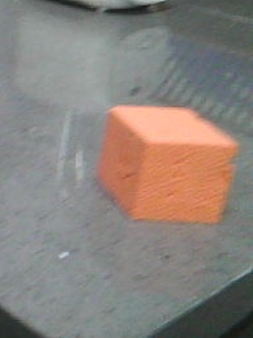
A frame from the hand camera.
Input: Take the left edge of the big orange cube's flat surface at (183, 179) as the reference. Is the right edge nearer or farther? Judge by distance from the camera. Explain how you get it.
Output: Normal (right, down, forward): [0.36, 0.47, -0.81]
Result: farther
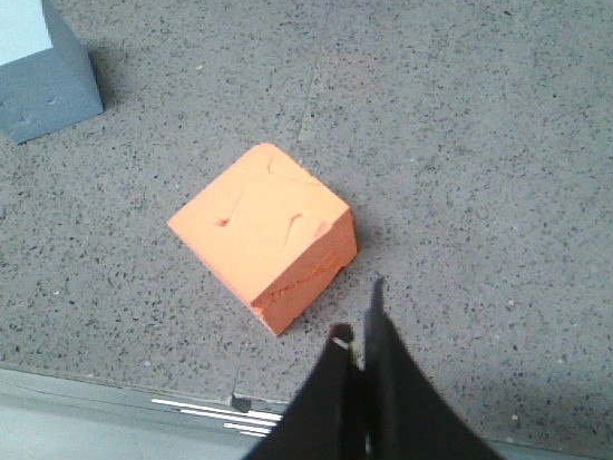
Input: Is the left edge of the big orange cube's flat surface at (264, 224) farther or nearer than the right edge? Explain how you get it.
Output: Normal (right, down, forward): [-0.14, -0.43, -0.89]
Result: farther
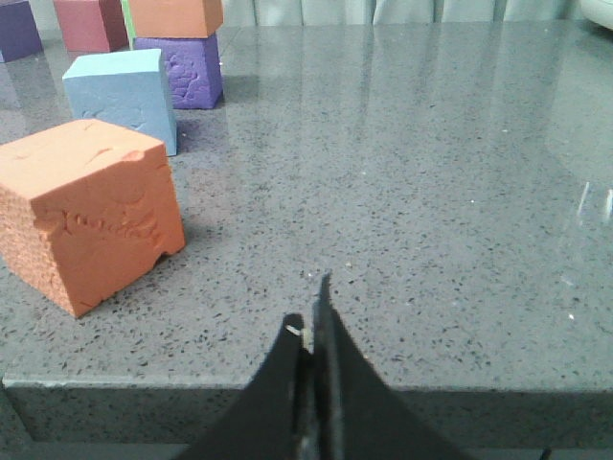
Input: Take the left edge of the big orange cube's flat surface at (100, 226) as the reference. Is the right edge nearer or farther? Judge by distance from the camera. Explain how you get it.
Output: Normal (right, down, forward): [0.82, 0.30, -0.49]
Result: farther
